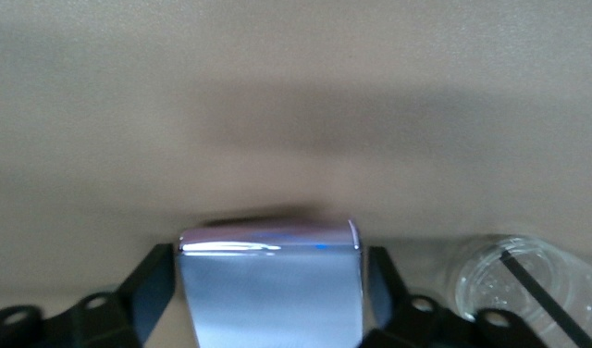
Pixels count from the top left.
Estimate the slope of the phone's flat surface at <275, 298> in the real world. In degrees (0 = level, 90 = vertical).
11 degrees

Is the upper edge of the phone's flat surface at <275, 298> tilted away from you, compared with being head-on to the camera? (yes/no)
No

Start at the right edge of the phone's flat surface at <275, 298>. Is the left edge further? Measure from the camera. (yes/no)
Yes

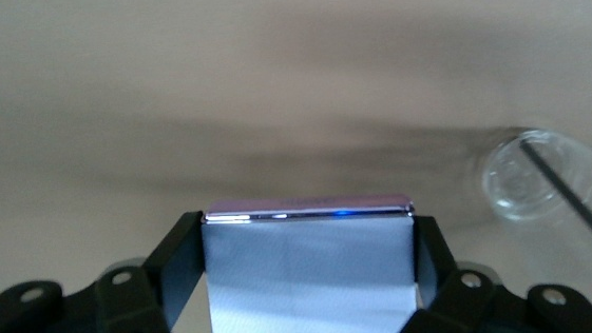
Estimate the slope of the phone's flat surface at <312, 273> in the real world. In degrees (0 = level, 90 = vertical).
13 degrees

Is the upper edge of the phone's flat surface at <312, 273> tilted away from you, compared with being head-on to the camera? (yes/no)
No

